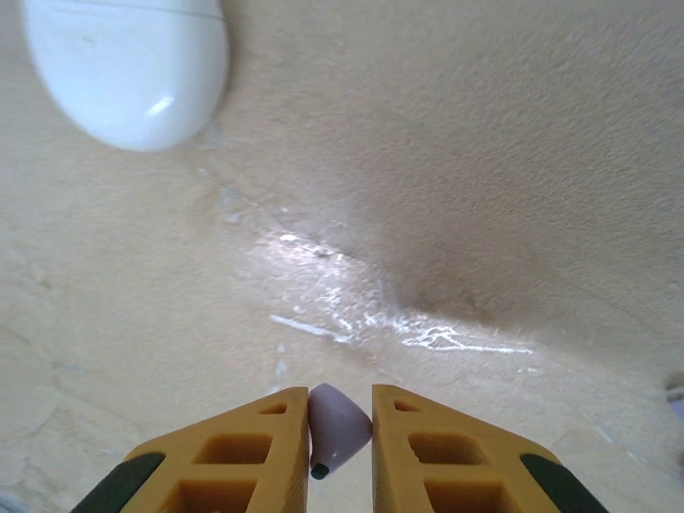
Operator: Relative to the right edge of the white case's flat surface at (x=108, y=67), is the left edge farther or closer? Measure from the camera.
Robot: Farther.
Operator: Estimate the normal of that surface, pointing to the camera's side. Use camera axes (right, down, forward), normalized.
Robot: x=-0.29, y=0.39, z=-0.87
